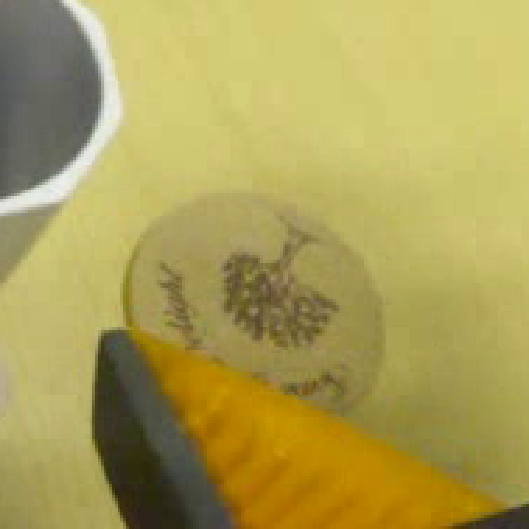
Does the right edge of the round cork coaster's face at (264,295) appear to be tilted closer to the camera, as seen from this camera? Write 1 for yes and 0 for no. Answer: 0
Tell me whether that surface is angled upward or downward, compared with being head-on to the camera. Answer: upward
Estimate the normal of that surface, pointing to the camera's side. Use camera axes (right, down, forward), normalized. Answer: x=0.52, y=-0.42, z=-0.75
